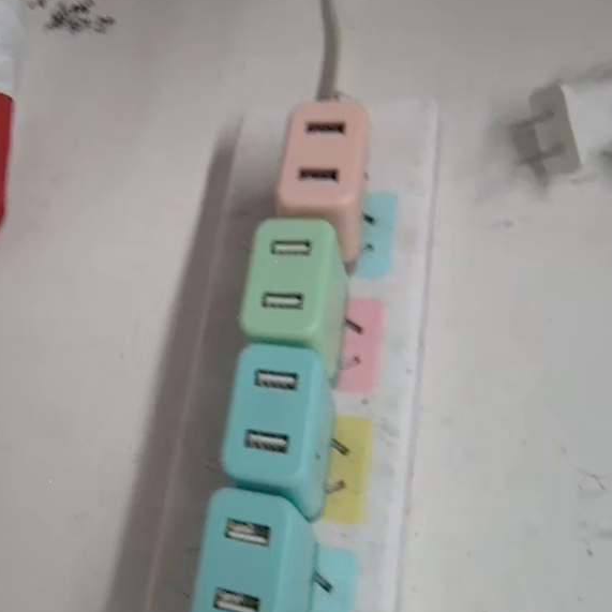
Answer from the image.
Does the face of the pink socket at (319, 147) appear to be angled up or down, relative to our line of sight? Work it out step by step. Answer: Normal (right, down, forward): [-0.07, -0.44, -0.89]
Result: up
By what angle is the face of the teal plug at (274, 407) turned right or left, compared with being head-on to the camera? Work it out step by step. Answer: Normal (right, down, forward): [-0.07, -0.48, -0.88]
Result: 6° left
